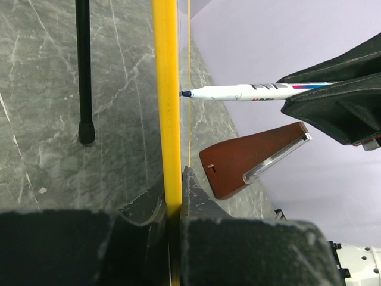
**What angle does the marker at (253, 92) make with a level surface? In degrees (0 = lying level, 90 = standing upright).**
41 degrees

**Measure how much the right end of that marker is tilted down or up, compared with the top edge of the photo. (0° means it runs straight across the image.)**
up by 3 degrees

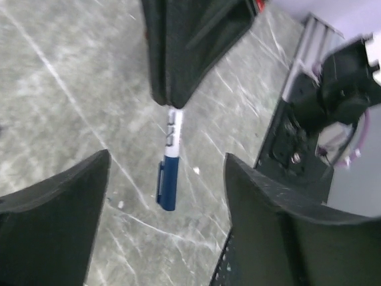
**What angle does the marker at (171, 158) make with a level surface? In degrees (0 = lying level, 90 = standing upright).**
39 degrees

